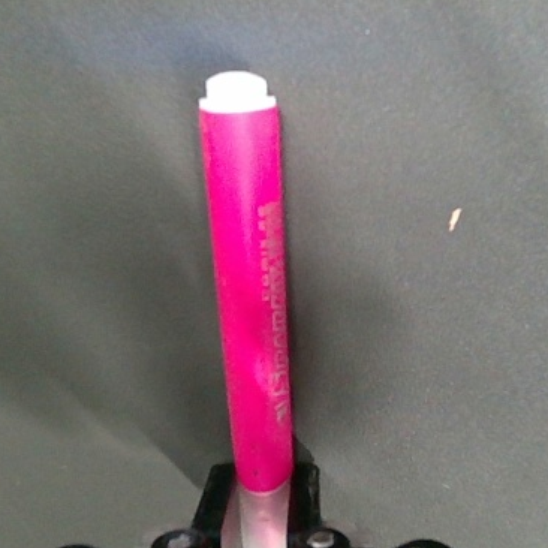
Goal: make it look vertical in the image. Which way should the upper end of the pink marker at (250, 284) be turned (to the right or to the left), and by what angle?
Turn it 4 deg to the right.
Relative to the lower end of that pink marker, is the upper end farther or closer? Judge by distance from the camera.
Closer.
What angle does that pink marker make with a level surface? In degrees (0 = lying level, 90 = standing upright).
1 deg.
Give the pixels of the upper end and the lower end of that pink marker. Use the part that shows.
(234, 72) and (266, 490)
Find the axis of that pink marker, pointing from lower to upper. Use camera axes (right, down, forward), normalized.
(-0.05, -0.92, -0.38)
